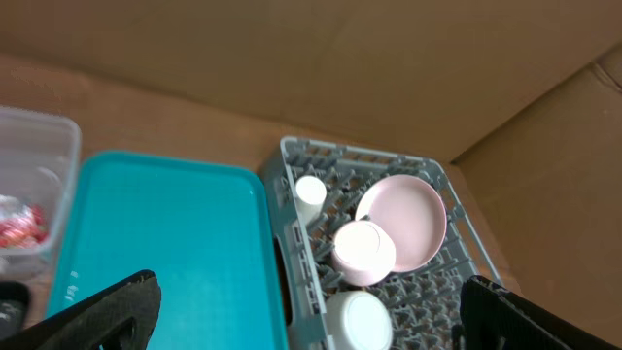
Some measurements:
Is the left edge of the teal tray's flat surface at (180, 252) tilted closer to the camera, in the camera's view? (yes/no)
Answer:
Yes
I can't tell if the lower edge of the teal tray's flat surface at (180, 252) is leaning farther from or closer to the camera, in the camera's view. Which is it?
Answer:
Closer
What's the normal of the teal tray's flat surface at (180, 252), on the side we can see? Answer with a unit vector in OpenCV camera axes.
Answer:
[0.49, -0.55, -0.68]
